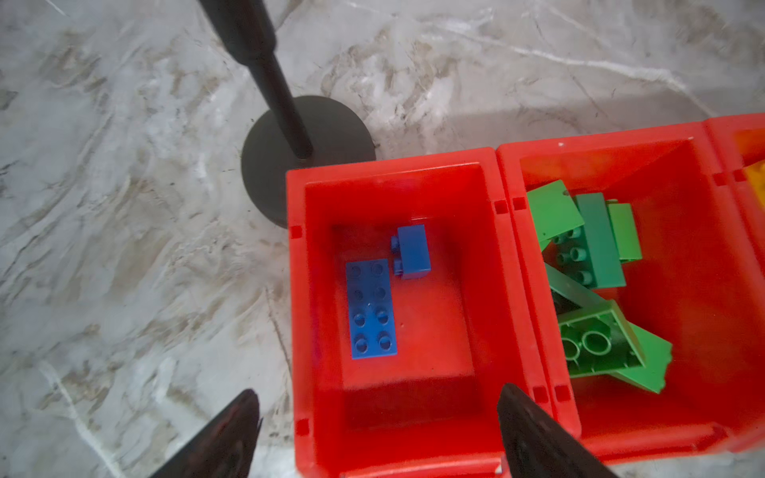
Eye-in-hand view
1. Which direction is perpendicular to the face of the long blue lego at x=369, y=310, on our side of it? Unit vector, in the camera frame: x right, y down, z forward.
[-0.02, -0.26, -0.97]
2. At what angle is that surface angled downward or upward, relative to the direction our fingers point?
39 degrees up
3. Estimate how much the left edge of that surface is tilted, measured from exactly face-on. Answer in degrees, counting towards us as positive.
-4
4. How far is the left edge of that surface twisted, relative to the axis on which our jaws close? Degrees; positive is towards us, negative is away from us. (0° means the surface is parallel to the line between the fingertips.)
-3
